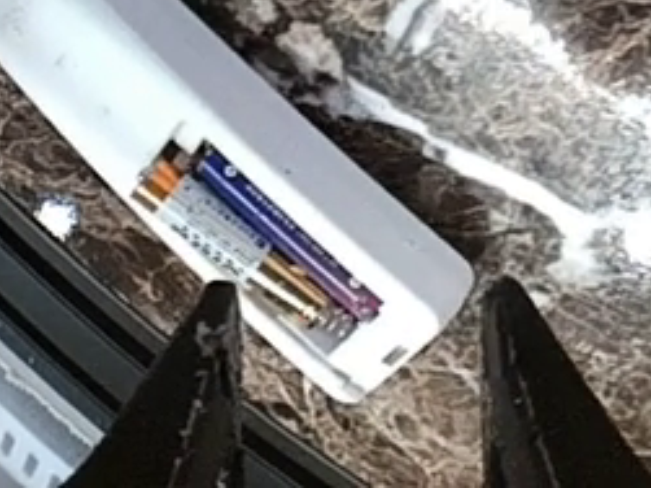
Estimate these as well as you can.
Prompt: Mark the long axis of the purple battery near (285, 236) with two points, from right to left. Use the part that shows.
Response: (375, 314) and (198, 154)

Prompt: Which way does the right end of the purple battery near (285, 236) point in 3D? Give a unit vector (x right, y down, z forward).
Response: [0.74, 0.67, 0.04]

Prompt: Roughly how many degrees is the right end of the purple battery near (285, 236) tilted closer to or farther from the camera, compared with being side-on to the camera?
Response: 0°

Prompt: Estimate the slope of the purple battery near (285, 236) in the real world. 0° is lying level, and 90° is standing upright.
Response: 1°

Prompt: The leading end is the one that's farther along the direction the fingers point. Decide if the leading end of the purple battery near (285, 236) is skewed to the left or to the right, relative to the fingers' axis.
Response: left

